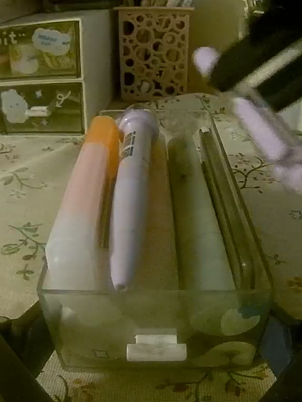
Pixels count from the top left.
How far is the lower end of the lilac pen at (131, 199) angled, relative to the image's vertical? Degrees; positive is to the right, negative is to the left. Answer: -7
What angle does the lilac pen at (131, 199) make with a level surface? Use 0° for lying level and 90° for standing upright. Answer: 1 degree
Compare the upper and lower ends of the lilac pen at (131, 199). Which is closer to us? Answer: lower
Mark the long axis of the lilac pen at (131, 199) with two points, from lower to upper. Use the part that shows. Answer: (120, 289) and (142, 109)
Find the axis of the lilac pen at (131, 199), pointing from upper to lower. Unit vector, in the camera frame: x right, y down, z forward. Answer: [-0.03, 0.56, -0.83]
